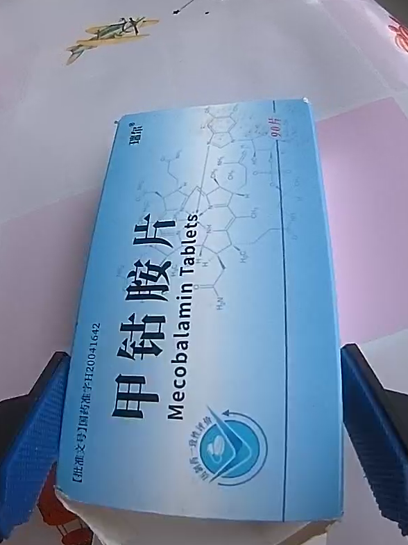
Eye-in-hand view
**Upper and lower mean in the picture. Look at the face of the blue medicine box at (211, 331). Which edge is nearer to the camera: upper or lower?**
the lower edge

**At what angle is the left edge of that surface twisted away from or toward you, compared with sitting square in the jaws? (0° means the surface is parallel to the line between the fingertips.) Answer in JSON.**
{"direction": "away", "degrees": 9}

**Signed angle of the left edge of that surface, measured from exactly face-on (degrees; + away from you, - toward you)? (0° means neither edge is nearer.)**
9

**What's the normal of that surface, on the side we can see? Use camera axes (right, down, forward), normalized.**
x=-0.16, y=-0.48, z=-0.86

